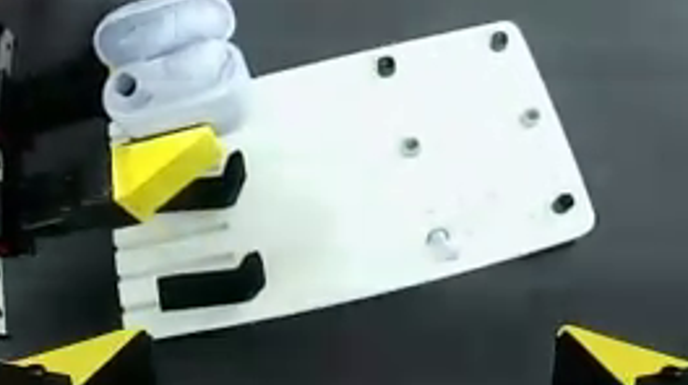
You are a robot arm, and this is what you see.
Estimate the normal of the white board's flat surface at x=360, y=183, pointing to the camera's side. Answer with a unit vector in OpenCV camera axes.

[-0.09, -0.32, -0.94]

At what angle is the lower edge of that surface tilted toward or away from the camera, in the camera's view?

20 deg toward.

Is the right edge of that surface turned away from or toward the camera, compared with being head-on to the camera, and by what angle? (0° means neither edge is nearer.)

4 deg toward.

